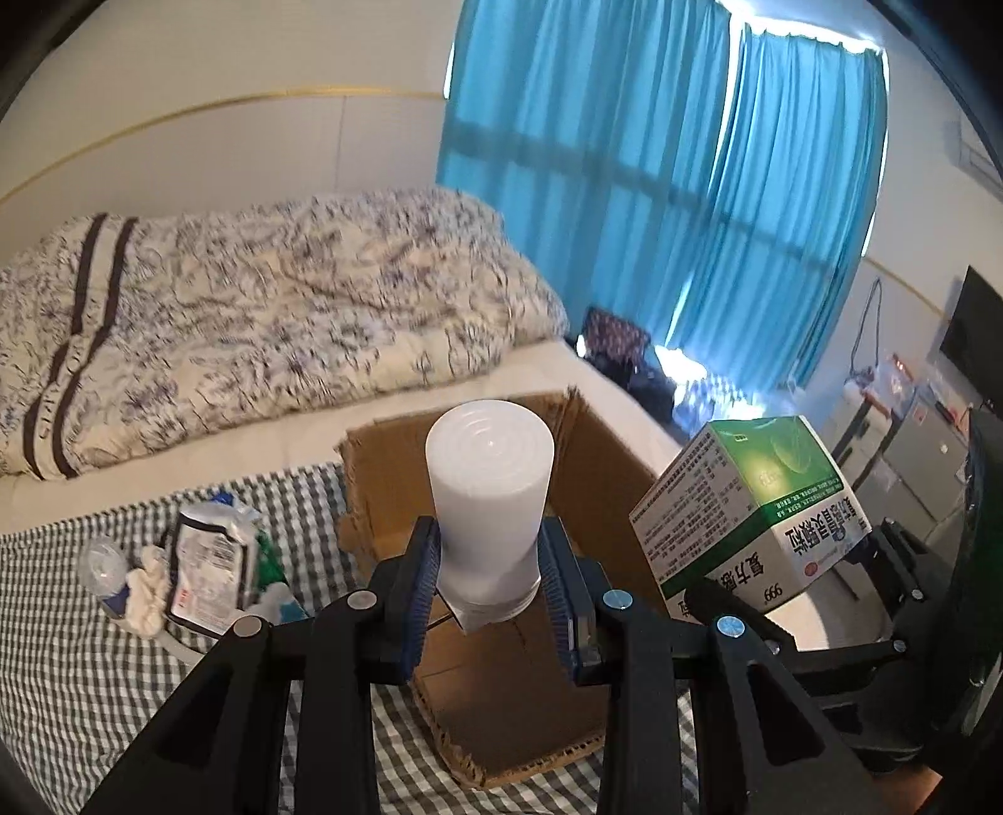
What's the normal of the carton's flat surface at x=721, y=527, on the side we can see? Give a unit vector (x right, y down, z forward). x=-0.93, y=-0.01, z=-0.37
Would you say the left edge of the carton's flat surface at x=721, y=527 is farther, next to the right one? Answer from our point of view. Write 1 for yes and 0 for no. 1
